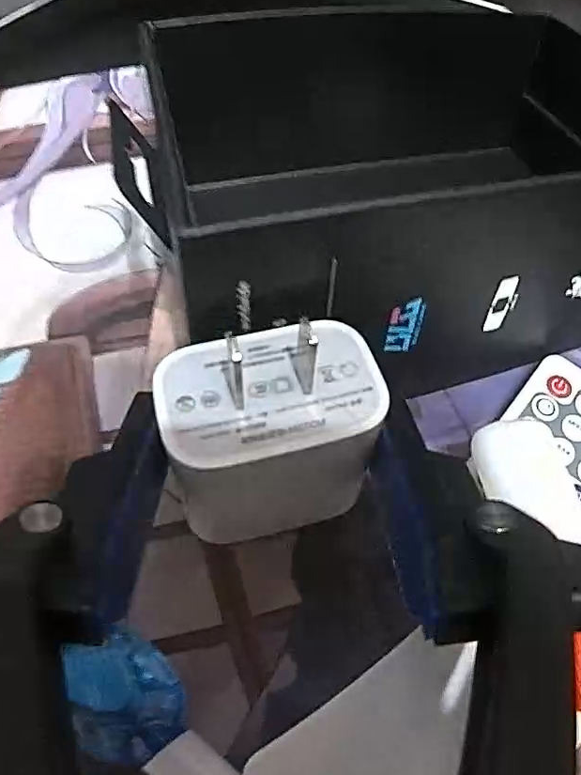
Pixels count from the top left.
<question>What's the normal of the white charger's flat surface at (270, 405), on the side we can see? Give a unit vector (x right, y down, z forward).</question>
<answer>(0.08, -0.51, -0.86)</answer>
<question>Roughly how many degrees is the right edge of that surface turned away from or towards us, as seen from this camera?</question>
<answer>away by 4 degrees</answer>
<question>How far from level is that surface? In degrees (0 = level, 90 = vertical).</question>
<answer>5 degrees</answer>
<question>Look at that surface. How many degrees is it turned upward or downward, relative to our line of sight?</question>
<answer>up by 29 degrees</answer>
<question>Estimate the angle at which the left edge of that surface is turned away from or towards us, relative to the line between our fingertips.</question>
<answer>towards by 2 degrees</answer>
